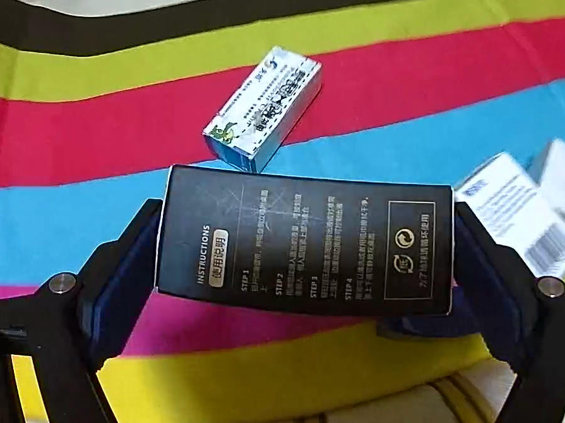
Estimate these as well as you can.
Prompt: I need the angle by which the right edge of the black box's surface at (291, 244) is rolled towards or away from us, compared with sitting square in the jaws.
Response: 0°

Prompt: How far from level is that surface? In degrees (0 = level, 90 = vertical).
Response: 8°

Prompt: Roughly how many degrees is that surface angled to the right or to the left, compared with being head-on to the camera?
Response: left by 1°

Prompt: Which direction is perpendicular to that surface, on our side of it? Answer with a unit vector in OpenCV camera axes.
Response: x=-0.04, y=-0.22, z=-0.97

